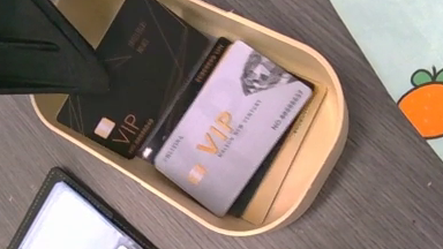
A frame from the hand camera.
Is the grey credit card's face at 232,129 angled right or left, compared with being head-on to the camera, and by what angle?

left by 18°

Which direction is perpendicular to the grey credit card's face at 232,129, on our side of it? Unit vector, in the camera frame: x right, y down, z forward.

(-0.33, -0.18, -0.93)

